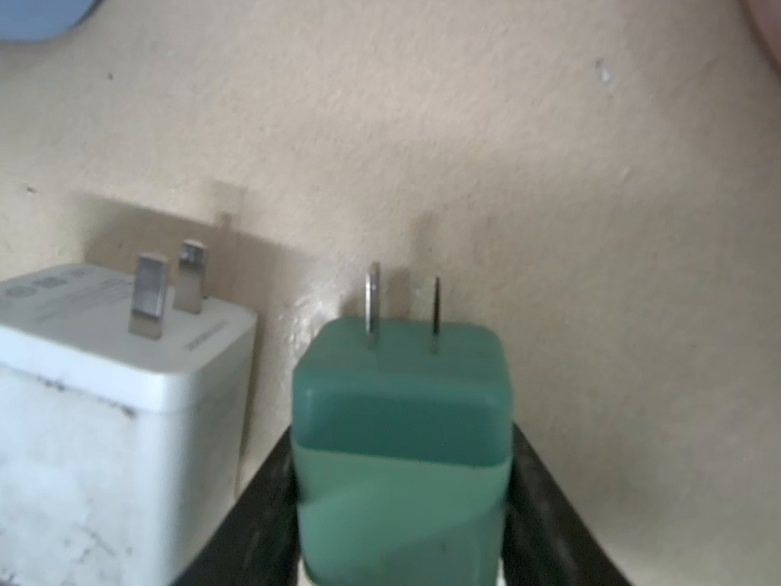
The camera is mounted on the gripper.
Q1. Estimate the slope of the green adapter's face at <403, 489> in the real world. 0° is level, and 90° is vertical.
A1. 6°

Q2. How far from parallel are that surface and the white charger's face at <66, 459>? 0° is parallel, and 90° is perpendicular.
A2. 6°

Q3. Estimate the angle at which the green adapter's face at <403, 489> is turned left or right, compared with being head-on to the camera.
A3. left by 4°

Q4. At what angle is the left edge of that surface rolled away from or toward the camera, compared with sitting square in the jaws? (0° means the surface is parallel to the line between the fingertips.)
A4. away from the camera by 4°

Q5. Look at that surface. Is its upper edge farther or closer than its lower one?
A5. closer

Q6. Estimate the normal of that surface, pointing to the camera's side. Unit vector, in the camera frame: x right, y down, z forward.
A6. [-0.08, 0.28, -0.96]

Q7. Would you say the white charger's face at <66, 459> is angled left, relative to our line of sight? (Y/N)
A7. Y

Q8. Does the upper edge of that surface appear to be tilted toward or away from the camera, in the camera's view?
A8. toward the camera

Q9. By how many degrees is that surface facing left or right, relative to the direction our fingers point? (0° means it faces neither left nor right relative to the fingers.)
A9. left by 9°

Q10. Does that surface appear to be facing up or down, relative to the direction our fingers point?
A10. up

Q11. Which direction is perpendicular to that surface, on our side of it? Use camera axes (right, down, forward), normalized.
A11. [-0.17, 0.32, -0.93]

